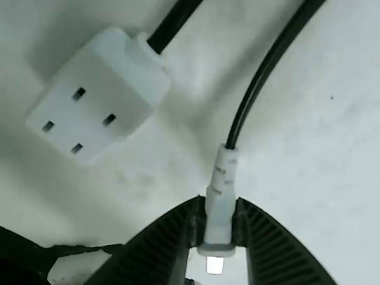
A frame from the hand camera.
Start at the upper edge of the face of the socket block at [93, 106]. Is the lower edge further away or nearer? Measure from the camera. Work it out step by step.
Normal (right, down, forward): x=-0.24, y=0.46, z=-0.86
Result: further away
